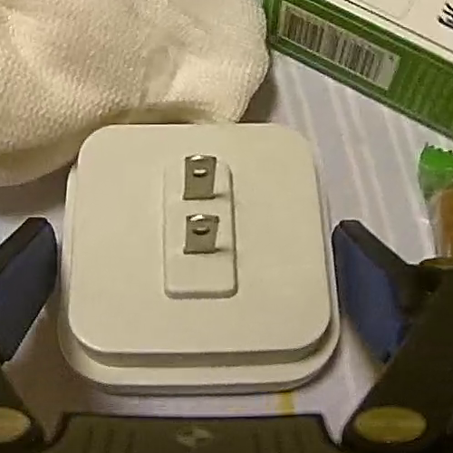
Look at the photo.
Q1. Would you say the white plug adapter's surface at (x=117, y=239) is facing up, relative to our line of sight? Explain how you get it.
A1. Normal (right, down, forward): x=0.02, y=-0.36, z=-0.93
Result: Yes

